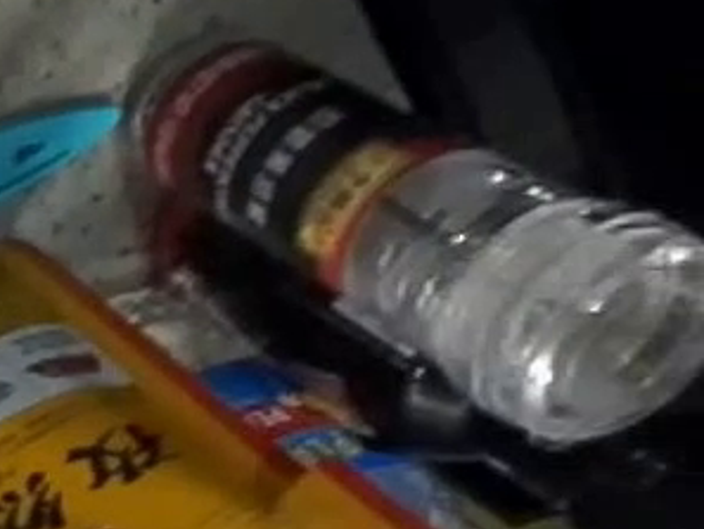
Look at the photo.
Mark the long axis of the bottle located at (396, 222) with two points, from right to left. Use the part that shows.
(680, 394) and (146, 70)
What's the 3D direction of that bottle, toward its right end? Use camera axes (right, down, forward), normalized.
(0.67, 0.53, -0.52)
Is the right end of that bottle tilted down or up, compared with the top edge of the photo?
Down
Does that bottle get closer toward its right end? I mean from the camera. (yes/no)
Yes
